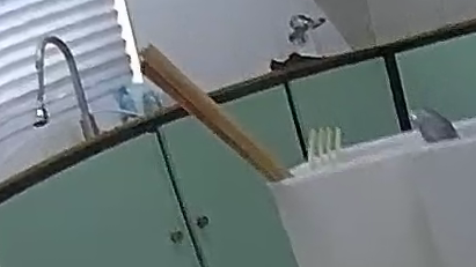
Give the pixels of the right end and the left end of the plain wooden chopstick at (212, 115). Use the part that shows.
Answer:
(283, 180) and (141, 52)
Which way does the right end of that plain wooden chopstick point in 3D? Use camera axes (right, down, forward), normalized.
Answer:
(0.74, 0.68, 0.04)
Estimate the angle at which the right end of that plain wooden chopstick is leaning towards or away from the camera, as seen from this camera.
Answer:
0°
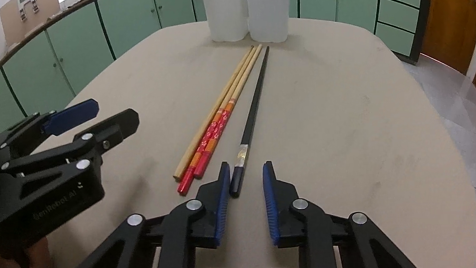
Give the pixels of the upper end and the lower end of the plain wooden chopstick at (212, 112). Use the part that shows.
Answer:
(253, 46) and (175, 179)
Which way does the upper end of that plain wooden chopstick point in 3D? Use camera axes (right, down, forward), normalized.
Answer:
(0.28, -0.71, 0.65)
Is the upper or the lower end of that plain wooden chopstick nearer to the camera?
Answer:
lower
